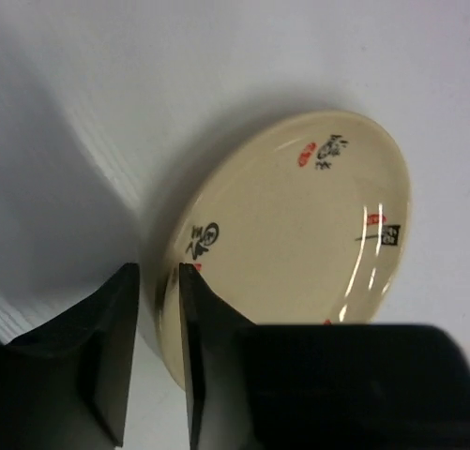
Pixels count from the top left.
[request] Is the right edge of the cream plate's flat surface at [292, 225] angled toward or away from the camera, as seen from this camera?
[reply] away
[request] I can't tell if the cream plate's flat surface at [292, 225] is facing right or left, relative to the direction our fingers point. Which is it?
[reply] right
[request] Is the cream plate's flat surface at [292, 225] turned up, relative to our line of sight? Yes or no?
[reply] no
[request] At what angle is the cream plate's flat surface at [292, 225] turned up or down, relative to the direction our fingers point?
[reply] 28° up
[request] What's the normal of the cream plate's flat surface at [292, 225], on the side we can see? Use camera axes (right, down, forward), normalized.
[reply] (0.55, 0.34, -0.76)
